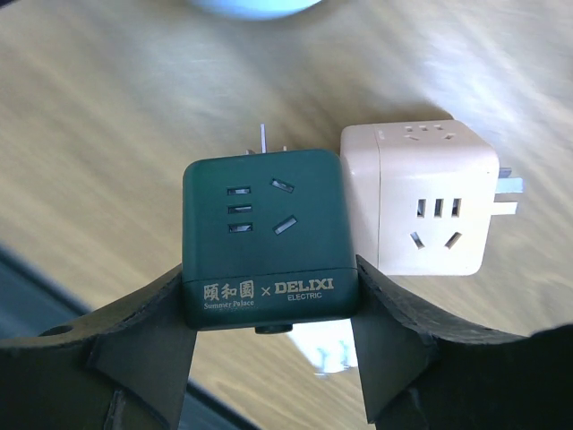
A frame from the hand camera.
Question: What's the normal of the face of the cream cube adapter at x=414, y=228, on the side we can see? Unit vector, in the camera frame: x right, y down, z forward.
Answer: x=-0.09, y=0.38, z=-0.92

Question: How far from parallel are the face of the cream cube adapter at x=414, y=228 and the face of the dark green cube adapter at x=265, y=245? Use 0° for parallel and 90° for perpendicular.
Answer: 36°.

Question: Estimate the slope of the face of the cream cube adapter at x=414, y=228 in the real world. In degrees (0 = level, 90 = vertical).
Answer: 7°.

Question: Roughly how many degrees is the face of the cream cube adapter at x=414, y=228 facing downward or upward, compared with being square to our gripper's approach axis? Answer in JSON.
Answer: {"direction": "up", "degrees": 28}

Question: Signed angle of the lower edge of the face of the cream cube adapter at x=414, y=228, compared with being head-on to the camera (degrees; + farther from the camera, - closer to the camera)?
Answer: 25

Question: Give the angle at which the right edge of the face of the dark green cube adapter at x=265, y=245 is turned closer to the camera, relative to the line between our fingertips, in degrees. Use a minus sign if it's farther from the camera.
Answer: 0

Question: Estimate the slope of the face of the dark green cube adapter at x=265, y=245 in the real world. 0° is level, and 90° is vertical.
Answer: 42°.

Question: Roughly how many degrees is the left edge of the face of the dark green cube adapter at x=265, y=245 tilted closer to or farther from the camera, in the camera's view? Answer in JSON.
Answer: {"direction": "farther", "degrees": 4}

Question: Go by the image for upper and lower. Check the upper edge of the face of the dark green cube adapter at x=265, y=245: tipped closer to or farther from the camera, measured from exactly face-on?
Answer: Farther.

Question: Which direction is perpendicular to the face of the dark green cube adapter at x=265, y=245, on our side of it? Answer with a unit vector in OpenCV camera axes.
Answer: x=-0.01, y=-0.23, z=-0.97

